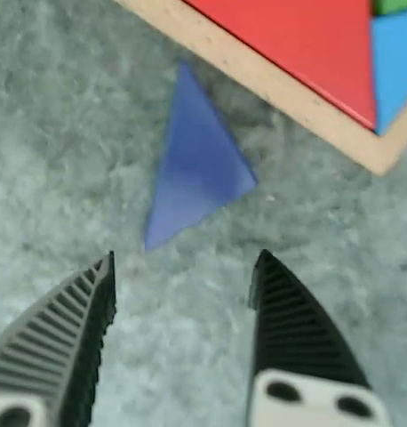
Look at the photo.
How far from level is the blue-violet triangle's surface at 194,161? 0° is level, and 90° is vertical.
3°

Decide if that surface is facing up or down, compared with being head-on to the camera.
down

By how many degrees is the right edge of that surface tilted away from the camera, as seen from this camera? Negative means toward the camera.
-1

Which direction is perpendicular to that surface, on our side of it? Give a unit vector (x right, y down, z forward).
[0.00, 0.38, -0.93]

